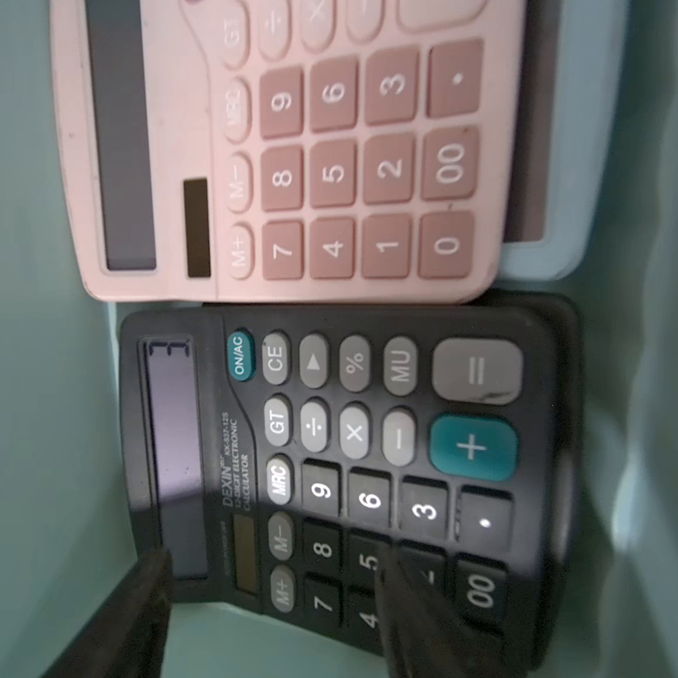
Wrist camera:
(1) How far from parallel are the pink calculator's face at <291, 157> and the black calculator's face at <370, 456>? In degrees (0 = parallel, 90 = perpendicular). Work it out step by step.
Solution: Normal (right, down, forward): [-0.19, 0.18, -0.97]
Other normal: [-0.24, 0.17, -0.96]
Result: 3°
